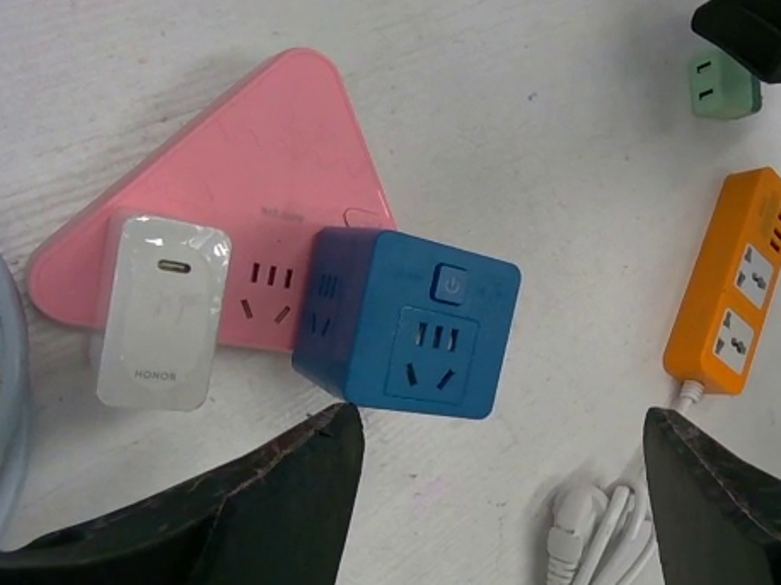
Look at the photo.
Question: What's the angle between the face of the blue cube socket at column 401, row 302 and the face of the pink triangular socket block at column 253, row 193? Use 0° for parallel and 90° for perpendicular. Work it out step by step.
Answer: Normal (right, down, forward): x=0.40, y=0.08, z=-0.91
Other normal: x=0.39, y=0.11, z=-0.91
Result: 2°

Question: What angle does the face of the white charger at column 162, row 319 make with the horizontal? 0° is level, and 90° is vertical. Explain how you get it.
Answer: Normal (right, down, forward): x=0.35, y=0.11, z=-0.93
Up: x=0.43, y=-0.07, z=-0.90
Result: 11°

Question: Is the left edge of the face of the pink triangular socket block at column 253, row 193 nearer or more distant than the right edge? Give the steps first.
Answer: Normal (right, down, forward): x=0.39, y=0.11, z=-0.91
Result: Nearer

